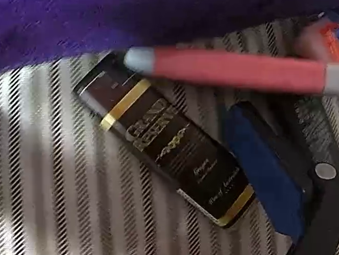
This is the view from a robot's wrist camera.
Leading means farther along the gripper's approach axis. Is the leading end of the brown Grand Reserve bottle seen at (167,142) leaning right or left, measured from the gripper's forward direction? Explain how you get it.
Ends: left (89,71); right (247,209)
Axis, right to left (right, down, forward): [-0.75, -0.66, -0.08]
Fingers: [-0.21, -0.58, 0.79]
Result: Left.

